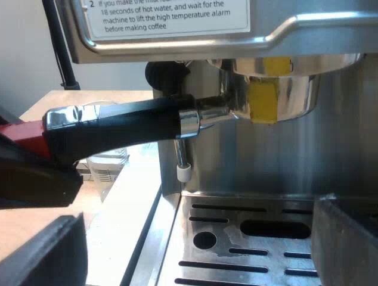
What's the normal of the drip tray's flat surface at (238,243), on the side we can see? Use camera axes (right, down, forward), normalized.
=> x=-0.09, y=-0.85, z=-0.52
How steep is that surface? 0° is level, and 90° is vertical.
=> 3°
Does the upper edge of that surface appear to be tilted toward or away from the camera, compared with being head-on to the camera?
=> Away from the camera
